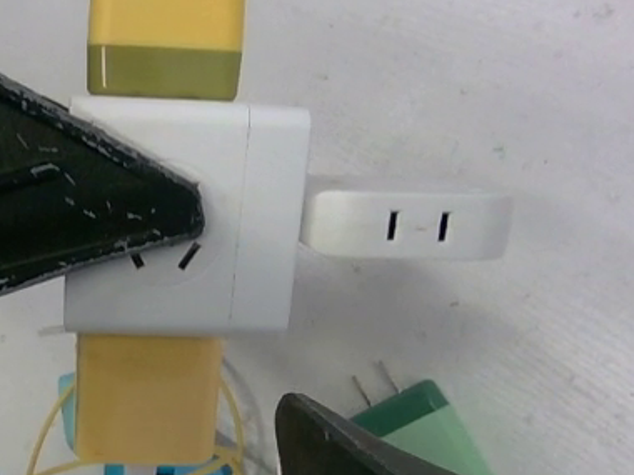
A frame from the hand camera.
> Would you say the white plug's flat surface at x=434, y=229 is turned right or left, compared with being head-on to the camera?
right
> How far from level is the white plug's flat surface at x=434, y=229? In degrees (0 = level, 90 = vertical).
48 degrees
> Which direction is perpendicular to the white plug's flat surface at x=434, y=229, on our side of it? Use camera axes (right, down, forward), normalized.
[0.52, 0.06, -0.85]
